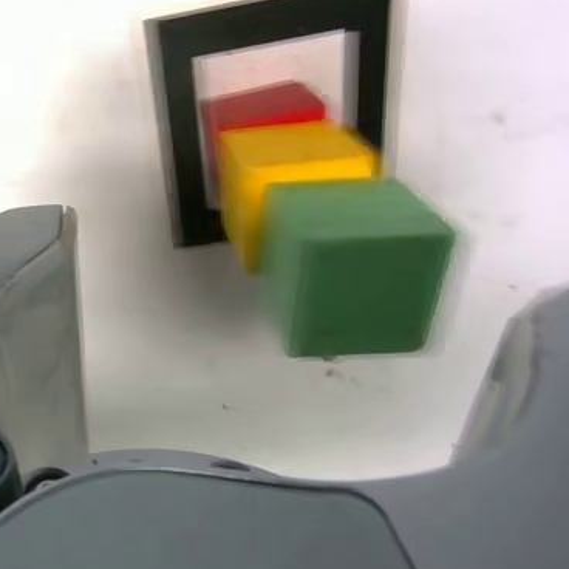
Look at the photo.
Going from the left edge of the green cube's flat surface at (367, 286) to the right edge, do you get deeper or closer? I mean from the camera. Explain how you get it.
Normal (right, down, forward): x=0.23, y=0.53, z=-0.82
Result: Deeper
